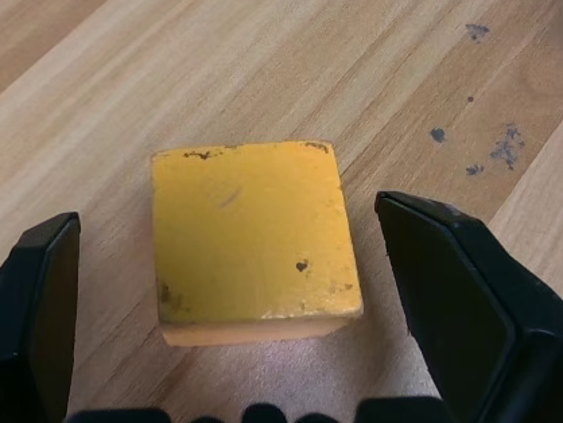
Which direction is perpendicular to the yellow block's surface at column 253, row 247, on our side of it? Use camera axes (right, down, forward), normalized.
x=0.11, y=-0.34, z=-0.93
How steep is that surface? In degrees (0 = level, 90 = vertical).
2°
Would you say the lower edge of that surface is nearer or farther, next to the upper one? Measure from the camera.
nearer
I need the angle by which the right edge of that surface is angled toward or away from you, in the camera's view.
4° away from me
